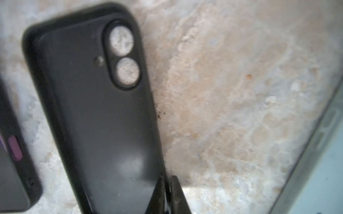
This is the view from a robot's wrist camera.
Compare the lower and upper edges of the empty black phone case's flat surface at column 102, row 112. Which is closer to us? Upper
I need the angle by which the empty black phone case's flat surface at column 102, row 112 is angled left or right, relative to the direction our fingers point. 5 deg left
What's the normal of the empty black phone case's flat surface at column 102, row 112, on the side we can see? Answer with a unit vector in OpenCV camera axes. x=-0.02, y=0.15, z=-0.99
